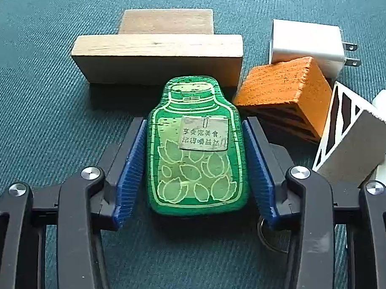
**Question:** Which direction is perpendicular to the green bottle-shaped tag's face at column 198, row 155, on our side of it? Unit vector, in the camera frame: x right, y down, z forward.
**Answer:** [-0.04, -0.28, -0.96]

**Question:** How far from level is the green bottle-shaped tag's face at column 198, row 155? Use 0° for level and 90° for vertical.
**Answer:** 3°

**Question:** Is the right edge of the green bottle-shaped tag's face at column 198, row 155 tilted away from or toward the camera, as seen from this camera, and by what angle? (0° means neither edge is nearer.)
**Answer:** 1° toward the camera

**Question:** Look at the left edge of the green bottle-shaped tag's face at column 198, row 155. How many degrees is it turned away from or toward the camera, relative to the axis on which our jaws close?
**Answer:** 1° away from the camera

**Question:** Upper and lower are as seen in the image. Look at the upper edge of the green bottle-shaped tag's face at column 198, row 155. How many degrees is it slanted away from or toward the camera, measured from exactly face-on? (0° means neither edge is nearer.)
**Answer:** 14° away from the camera

